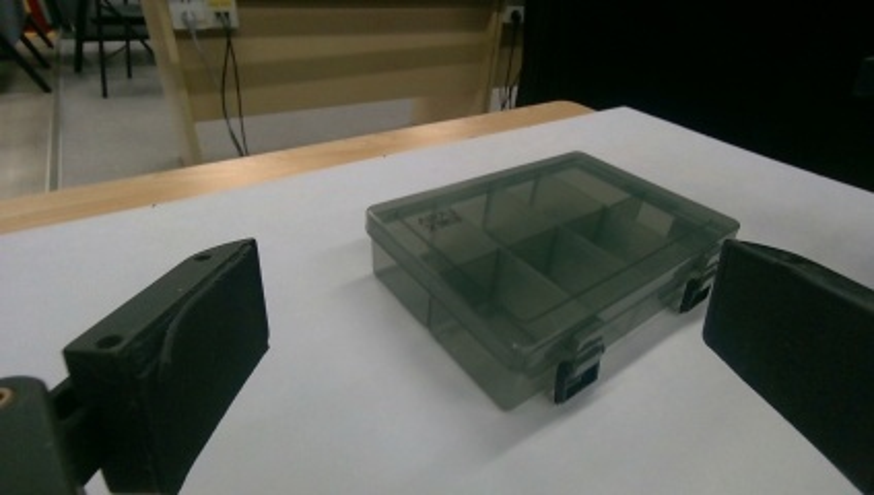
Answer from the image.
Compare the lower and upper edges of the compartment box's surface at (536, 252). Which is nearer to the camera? Lower.
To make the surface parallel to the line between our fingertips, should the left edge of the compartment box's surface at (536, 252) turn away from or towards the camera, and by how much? Turn it 4° away from the camera.
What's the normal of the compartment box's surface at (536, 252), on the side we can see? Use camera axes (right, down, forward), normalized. [0.07, -0.83, -0.55]
